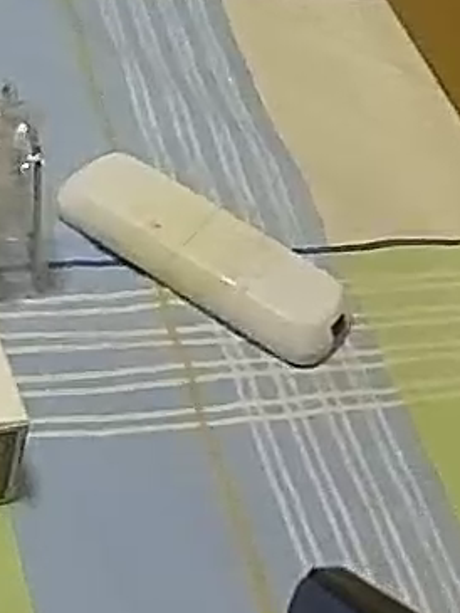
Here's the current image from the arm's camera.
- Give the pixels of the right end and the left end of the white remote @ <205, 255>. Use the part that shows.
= <339, 340> and <70, 171>
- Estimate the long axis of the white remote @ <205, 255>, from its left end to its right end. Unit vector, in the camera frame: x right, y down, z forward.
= x=0.82, y=0.52, z=-0.22
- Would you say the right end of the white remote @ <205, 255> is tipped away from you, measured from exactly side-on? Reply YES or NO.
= NO
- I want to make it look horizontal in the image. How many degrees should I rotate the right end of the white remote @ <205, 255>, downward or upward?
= Turn it 32 degrees upward.
